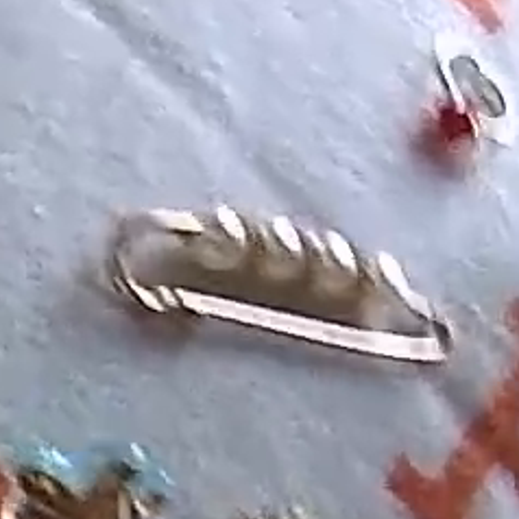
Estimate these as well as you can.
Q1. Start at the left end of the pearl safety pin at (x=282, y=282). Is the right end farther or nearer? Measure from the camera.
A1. Farther.

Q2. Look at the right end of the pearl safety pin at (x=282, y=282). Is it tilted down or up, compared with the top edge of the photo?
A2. Down.

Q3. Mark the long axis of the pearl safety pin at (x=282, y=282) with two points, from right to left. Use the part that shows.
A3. (x=452, y=329) and (x=109, y=242)

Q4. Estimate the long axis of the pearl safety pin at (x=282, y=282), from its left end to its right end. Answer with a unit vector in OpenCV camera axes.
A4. (0.86, 0.18, 0.49)

